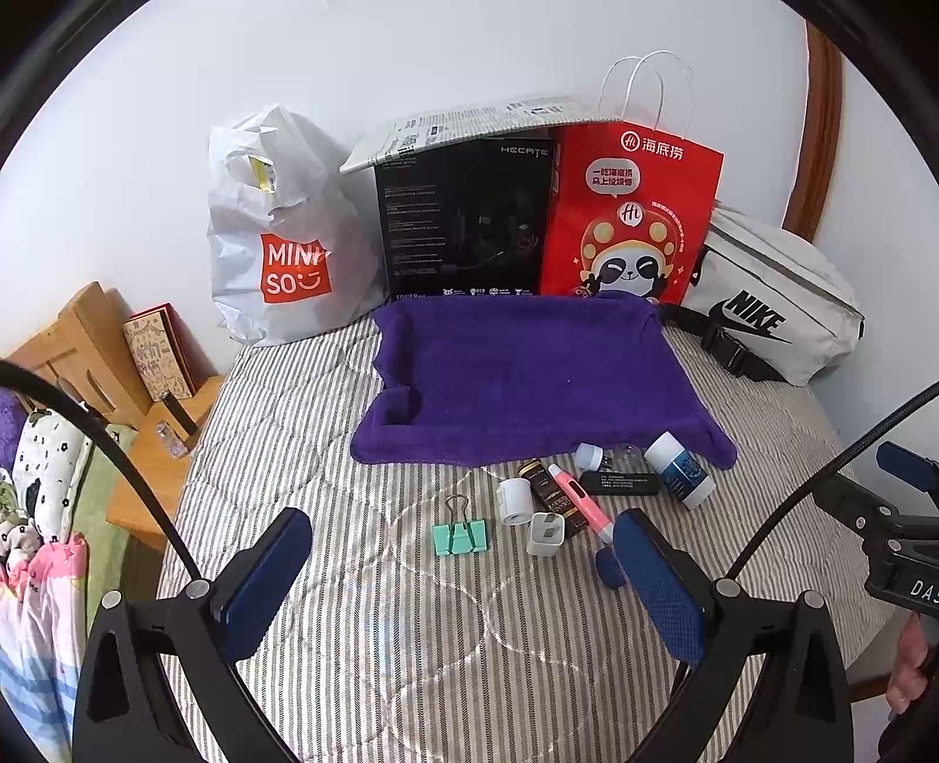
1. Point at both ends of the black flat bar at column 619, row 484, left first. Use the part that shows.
column 577, row 482 and column 661, row 486
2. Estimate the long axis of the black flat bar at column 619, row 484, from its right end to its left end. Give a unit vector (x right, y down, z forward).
[-0.99, -0.10, 0.06]
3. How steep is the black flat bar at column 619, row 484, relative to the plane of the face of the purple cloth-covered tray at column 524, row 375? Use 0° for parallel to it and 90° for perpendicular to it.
1°.
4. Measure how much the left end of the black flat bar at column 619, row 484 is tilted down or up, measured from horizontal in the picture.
3° up.
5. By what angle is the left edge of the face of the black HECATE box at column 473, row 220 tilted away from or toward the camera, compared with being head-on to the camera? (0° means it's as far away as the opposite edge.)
5° toward.
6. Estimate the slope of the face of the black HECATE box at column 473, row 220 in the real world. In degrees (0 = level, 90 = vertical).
89°.
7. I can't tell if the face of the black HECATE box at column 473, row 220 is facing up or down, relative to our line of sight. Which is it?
Down.
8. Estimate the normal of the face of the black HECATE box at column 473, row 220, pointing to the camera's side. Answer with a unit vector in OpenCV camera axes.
[0.06, 0.71, -0.70]
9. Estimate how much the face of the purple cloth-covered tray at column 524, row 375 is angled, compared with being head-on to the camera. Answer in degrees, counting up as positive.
44
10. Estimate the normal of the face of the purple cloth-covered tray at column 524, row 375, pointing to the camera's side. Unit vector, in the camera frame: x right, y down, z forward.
[0.00, -0.68, -0.73]
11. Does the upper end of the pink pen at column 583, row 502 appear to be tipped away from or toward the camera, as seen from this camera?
Away.
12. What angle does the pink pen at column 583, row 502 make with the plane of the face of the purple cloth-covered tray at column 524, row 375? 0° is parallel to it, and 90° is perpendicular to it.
1°.
